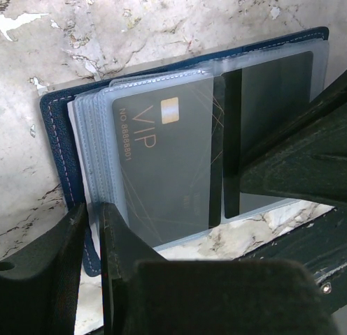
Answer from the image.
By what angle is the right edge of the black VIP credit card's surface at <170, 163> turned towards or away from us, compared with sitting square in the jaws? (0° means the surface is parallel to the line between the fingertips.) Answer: 19° away from us
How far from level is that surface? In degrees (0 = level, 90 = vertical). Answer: 2°
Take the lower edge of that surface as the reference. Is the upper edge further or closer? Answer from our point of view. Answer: closer
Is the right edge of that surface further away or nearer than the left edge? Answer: further away
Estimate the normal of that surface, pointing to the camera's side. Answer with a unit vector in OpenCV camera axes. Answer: [0.51, 0.36, -0.78]
